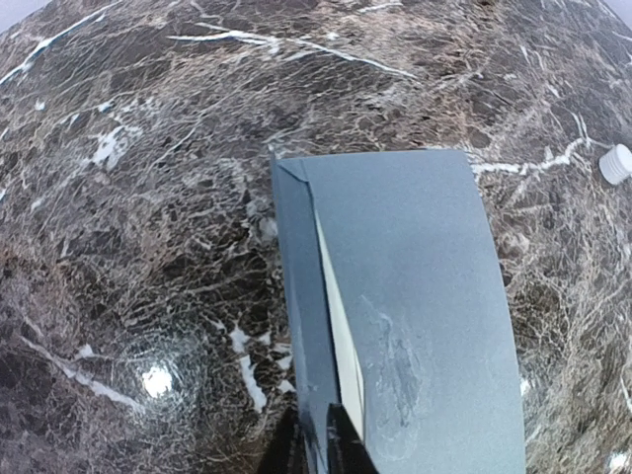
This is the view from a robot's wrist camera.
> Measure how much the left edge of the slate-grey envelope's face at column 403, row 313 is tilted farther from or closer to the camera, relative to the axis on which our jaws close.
5° closer.
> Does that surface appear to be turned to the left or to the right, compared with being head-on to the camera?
Right.
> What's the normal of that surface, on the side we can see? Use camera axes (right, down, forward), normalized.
x=0.09, y=-0.30, z=-0.95
